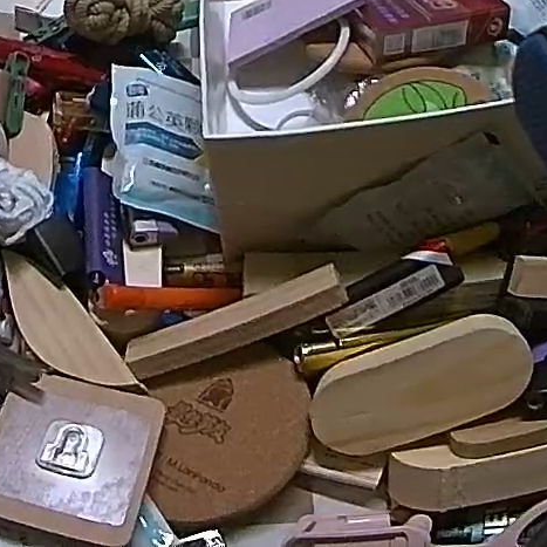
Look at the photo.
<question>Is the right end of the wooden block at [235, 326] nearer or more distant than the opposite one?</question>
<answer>Nearer</answer>
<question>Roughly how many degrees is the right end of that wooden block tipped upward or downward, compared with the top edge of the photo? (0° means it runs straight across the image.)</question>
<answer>20 degrees upward</answer>
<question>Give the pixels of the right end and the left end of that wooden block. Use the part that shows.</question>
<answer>[342, 282] and [126, 362]</answer>
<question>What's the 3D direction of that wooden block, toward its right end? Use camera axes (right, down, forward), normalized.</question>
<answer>x=0.90, y=-0.40, z=-0.18</answer>
